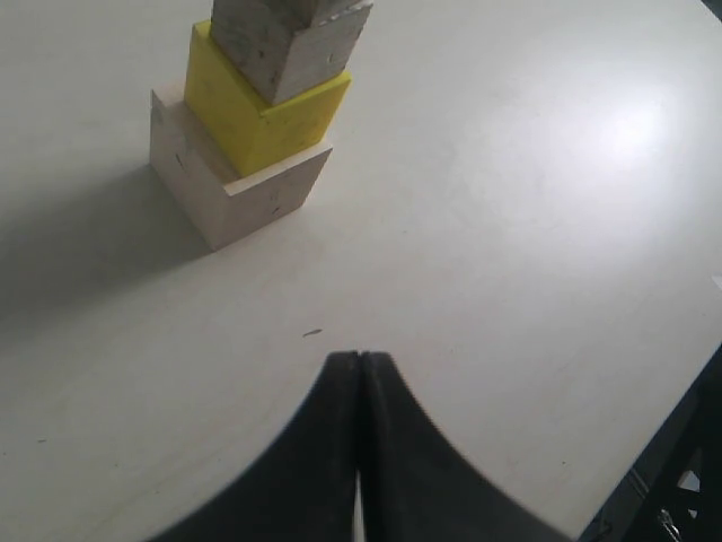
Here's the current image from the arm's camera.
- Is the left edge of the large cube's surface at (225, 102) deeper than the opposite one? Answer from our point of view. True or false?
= True
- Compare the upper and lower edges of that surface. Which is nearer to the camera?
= Upper
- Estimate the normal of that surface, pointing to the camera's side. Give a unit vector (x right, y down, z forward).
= [-0.70, 0.50, -0.51]
